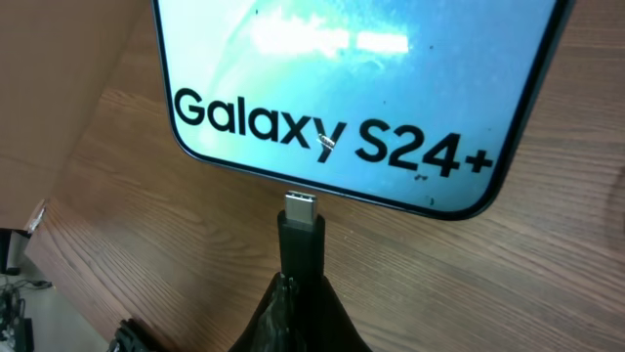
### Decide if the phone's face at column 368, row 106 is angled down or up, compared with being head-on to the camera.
Down.

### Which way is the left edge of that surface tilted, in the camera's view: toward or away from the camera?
Away from the camera.

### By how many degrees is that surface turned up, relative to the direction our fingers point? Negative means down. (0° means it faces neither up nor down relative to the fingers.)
1

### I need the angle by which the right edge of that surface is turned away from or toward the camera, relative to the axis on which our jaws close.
18° toward the camera.

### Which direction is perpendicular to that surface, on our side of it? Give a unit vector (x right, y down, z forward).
(-0.30, 0.38, -0.87)

